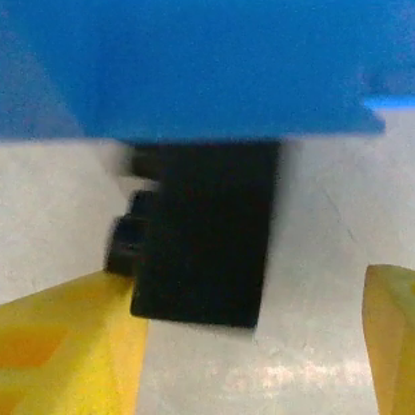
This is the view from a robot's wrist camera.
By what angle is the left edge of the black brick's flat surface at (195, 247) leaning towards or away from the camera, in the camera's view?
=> away by 5 degrees
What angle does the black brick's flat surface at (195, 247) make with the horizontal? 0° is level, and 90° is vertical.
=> 16 degrees
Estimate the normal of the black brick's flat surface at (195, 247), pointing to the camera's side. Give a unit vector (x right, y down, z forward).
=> [-0.06, 0.02, -1.00]
